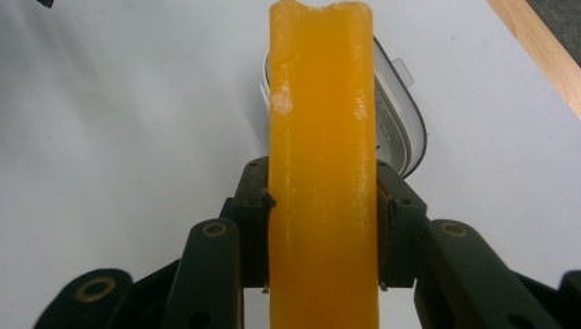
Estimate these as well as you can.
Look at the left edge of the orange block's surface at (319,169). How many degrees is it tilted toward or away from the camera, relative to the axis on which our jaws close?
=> 3° away.
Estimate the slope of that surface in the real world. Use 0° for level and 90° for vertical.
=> 10°.
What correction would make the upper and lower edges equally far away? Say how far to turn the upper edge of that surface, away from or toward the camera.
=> Turn it 3° toward the camera.
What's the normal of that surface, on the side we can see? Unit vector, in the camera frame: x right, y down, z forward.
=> [-0.04, -0.07, -1.00]
